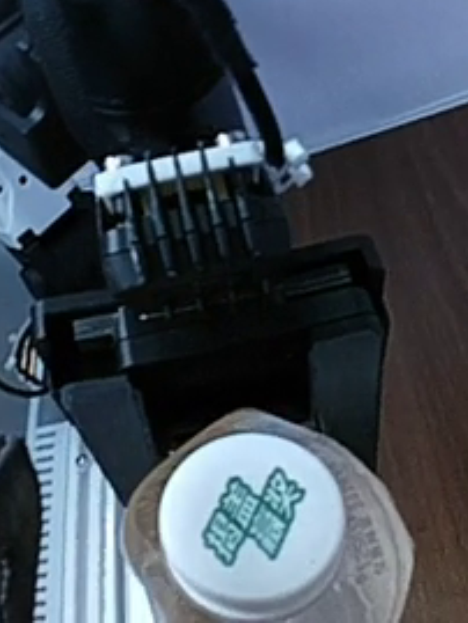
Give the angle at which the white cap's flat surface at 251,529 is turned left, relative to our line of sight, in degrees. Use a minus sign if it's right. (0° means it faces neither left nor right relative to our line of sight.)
3

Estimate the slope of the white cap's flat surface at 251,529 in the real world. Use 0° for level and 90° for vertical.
24°

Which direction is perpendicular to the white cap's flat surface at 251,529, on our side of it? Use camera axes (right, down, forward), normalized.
(-0.07, -0.32, -0.95)

